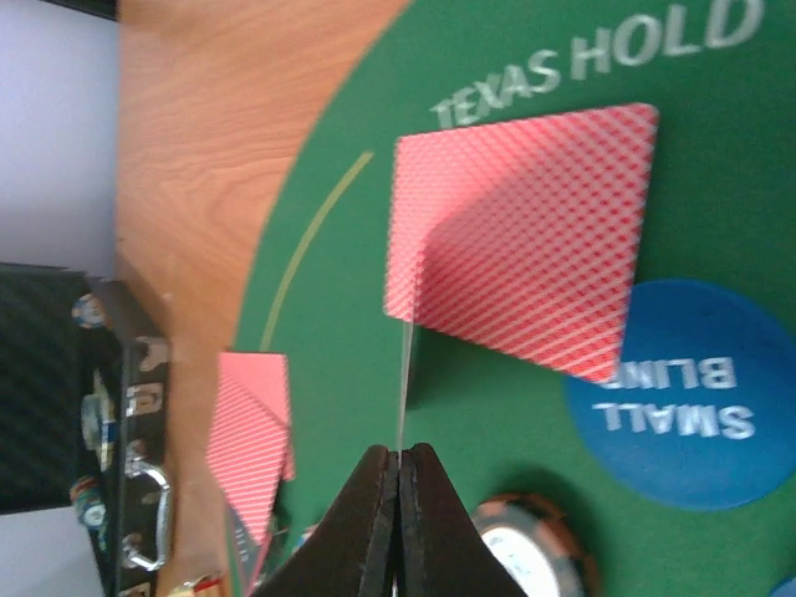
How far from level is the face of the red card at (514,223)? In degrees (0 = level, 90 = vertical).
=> 1 degree
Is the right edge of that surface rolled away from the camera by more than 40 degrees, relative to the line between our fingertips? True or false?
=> false
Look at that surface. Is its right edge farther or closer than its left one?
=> closer
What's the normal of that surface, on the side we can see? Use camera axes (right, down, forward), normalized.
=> x=-0.77, y=0.03, z=-0.63
